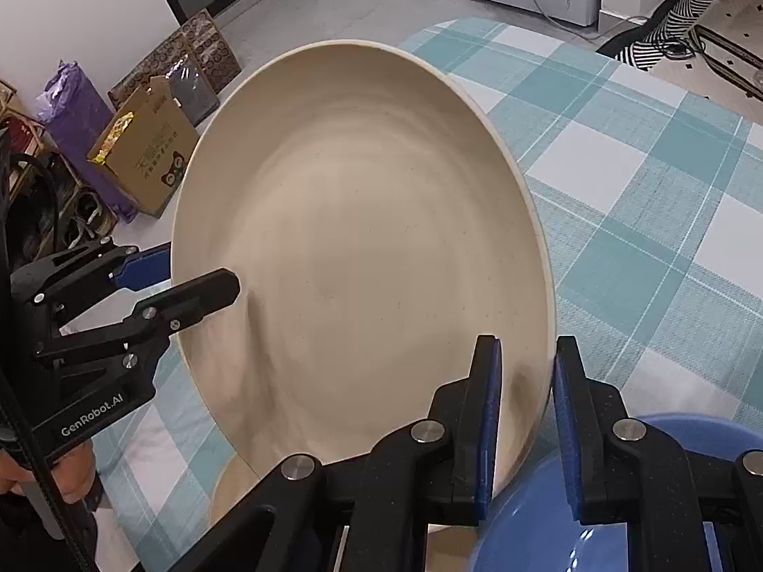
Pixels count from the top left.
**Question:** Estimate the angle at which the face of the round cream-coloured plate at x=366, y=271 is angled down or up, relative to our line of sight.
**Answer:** 5 deg down

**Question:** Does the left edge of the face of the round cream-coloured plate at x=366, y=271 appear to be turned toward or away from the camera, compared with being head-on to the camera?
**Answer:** Away

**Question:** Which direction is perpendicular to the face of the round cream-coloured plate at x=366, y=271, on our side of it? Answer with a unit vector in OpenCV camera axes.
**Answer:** x=-0.55, y=0.10, z=-0.83

